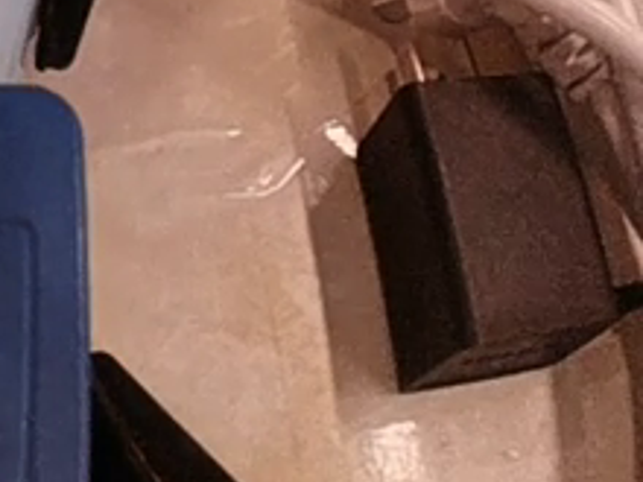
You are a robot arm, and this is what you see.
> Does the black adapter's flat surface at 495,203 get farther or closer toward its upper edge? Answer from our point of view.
farther
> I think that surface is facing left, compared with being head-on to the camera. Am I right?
no
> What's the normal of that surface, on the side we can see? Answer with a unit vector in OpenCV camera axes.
[0.34, -0.40, -0.85]
